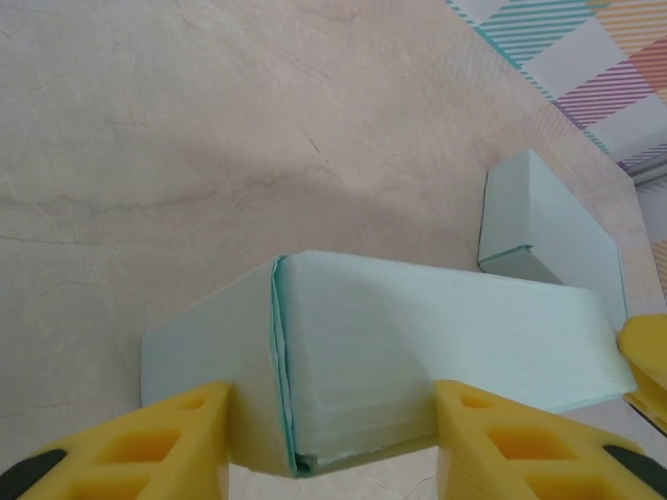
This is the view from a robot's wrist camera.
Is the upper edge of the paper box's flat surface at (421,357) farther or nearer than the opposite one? farther
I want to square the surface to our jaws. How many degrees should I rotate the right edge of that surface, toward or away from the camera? turn it 36 deg toward the camera
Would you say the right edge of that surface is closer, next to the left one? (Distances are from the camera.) no
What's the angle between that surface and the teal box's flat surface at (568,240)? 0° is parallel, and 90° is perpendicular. 4 deg
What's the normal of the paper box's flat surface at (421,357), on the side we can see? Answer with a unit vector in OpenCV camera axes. x=0.59, y=-0.35, z=-0.73
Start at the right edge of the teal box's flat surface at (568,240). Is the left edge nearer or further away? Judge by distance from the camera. nearer
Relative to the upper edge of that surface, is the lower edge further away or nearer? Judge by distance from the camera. nearer
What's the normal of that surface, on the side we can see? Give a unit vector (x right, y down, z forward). x=0.59, y=-0.29, z=-0.75
